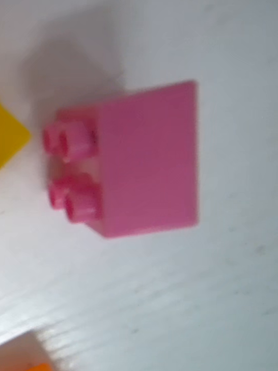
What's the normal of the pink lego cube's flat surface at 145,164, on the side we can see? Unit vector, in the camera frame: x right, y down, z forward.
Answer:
x=0.38, y=0.18, z=-0.91
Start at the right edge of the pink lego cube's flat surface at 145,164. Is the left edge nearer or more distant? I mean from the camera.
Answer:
nearer
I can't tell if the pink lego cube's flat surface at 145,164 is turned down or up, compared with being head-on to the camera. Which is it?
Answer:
down
